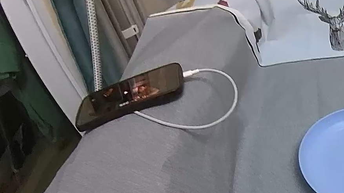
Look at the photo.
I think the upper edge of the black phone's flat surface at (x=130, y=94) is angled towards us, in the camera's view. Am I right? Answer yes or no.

No

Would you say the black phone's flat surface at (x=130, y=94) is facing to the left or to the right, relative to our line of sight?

To the left

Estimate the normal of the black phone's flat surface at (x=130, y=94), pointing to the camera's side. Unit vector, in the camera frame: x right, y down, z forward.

(-0.31, -0.77, -0.56)

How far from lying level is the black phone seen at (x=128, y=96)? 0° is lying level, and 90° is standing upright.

7°

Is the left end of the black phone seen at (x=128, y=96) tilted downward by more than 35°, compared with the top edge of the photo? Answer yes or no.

No

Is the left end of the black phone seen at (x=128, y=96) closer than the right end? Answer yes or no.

No

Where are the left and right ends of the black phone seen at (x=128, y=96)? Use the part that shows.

(x=74, y=120) and (x=184, y=76)

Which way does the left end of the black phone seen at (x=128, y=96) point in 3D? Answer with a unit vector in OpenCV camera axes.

(-0.95, 0.31, 0.09)

